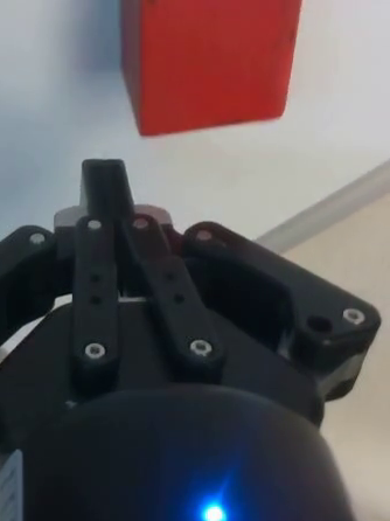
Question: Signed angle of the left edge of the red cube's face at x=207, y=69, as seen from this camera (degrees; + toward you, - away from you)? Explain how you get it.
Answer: Normal (right, down, forward): (0.07, 0.71, -0.70)
Result: 7

